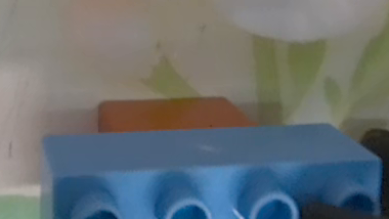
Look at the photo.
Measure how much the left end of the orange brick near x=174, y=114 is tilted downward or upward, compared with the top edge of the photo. Down by 1°
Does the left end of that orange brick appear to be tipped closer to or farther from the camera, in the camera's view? Closer
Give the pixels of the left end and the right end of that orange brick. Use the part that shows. x=97, y=116 and x=254, y=112
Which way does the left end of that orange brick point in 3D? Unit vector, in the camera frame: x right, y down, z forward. [-0.93, 0.03, -0.36]
